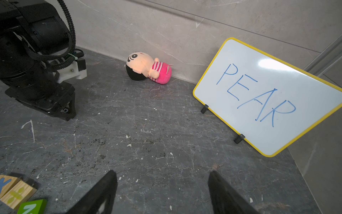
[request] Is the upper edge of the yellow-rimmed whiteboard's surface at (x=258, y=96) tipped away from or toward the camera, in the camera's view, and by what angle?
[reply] 0°
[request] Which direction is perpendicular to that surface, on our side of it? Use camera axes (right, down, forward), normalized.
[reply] x=-0.56, y=0.05, z=-0.83
